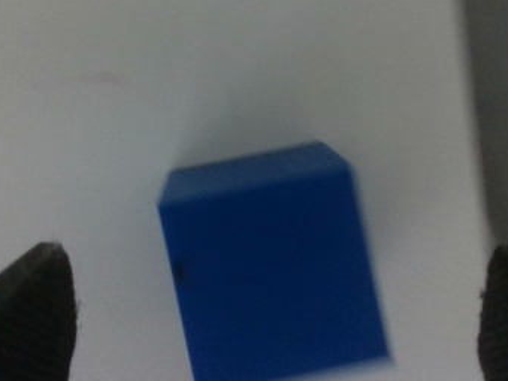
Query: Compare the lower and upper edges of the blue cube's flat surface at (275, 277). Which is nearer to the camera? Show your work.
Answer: Normal (right, down, forward): x=0.05, y=0.11, z=-0.99
Result: upper
